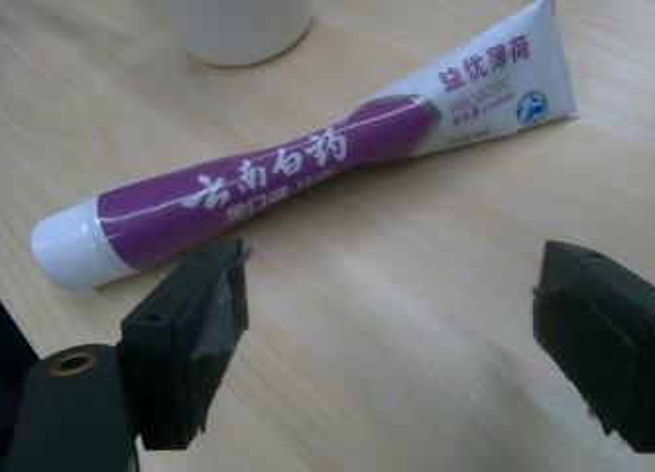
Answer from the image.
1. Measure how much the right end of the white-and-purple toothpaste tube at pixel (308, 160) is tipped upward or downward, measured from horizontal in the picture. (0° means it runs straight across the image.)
upward by 22°
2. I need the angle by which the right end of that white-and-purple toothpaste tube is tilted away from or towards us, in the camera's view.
away from us by 6°
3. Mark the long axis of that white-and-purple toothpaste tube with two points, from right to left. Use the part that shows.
(566, 57) and (42, 268)
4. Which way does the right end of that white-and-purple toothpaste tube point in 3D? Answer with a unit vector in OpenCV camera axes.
[0.92, -0.39, 0.04]
